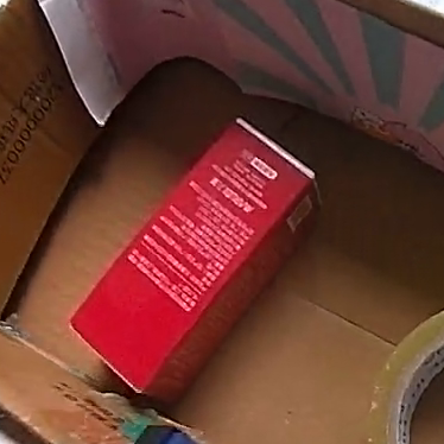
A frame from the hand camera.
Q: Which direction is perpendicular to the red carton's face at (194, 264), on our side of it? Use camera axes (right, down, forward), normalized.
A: [-0.25, -0.32, -0.91]
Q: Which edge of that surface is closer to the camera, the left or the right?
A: Right.
